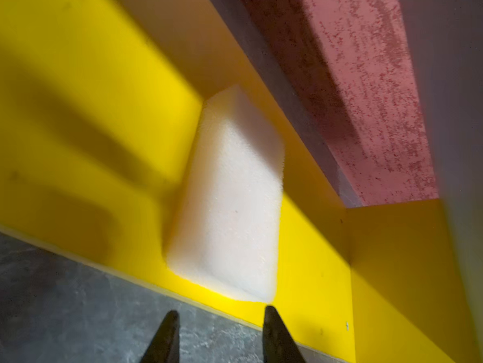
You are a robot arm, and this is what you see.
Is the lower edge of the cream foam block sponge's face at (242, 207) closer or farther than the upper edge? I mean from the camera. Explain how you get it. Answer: Normal (right, down, forward): x=0.81, y=-0.18, z=-0.56
Result: Closer.
